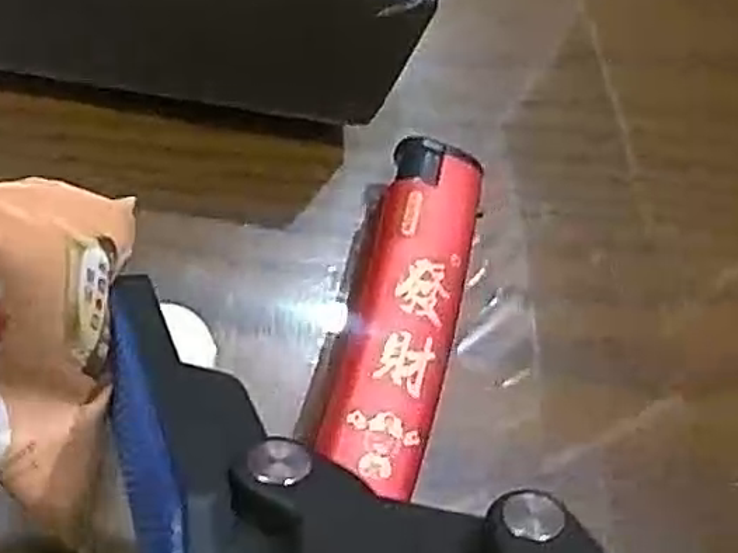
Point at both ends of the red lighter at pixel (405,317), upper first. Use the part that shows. (440,140) and (357,491)
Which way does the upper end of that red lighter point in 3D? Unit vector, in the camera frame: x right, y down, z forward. [0.20, -0.85, 0.48]
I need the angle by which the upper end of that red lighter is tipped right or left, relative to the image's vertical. Right by 13 degrees
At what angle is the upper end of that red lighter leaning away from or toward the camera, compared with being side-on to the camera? Away by 28 degrees
